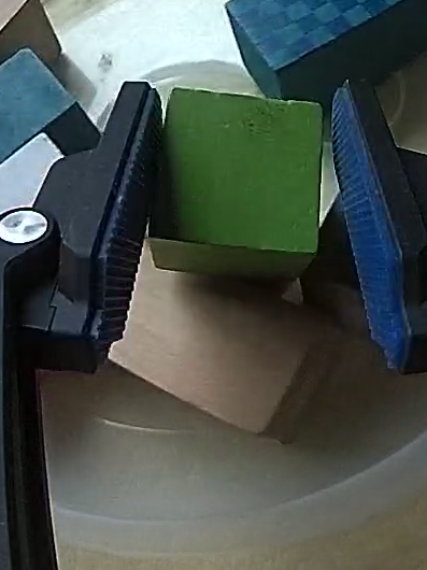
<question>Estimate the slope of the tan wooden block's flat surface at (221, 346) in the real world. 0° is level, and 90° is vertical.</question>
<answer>1 deg</answer>
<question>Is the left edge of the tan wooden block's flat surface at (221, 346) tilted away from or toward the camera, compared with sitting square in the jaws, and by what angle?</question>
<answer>Away from the camera by 11 deg</answer>
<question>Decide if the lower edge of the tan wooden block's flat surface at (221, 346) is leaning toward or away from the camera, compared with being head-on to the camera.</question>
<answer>Toward the camera</answer>
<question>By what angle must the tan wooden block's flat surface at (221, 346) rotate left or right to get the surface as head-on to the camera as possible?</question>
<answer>Turn it right by 13 deg</answer>
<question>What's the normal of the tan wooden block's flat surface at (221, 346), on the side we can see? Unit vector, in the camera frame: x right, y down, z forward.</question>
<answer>(-0.23, -0.28, -0.93)</answer>
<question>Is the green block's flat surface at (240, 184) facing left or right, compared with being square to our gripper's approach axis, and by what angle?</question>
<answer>Left by 3 deg</answer>
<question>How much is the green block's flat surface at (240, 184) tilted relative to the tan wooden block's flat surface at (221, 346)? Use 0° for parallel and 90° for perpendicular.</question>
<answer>21 deg</answer>
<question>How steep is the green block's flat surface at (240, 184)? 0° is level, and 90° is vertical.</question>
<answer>20 deg</answer>
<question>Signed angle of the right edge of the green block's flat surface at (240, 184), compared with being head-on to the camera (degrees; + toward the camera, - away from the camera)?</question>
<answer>3</answer>
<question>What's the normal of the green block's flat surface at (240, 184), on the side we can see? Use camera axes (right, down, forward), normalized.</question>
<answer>(-0.08, 0.04, -1.00)</answer>
